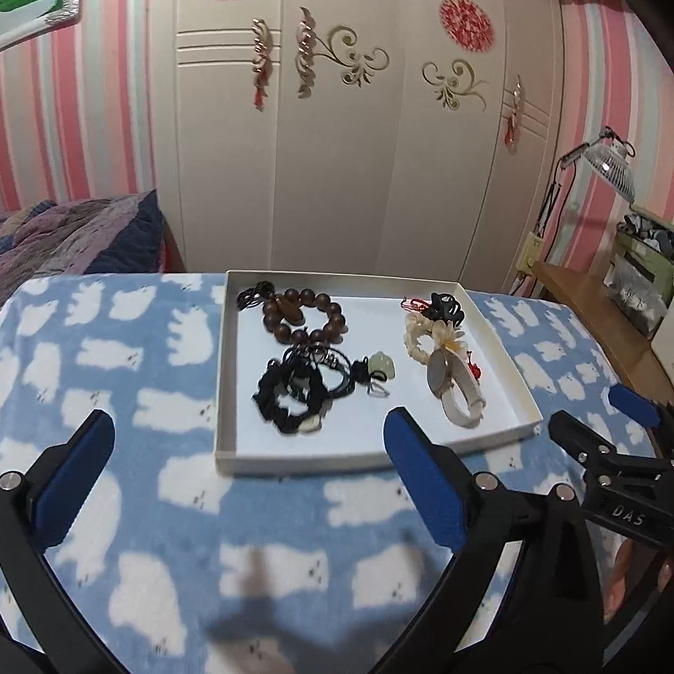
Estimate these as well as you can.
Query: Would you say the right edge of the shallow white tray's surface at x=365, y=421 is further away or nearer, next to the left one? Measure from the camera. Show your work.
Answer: Normal (right, down, forward): [0.21, -0.71, -0.67]
Result: Further away.
